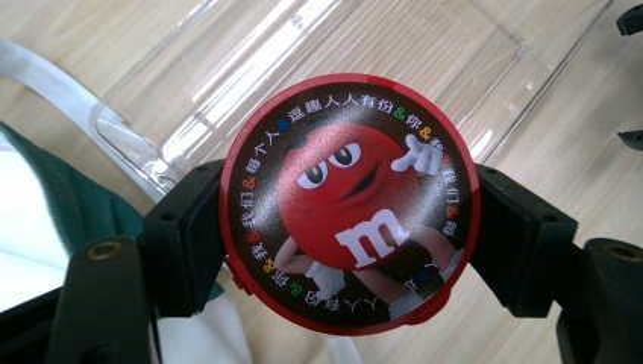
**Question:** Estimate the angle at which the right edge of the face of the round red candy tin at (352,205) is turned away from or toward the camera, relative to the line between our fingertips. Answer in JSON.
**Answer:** {"direction": "none", "degrees": 0}

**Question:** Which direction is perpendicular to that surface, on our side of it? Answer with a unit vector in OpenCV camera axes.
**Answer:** [0.00, 0.00, -1.00]

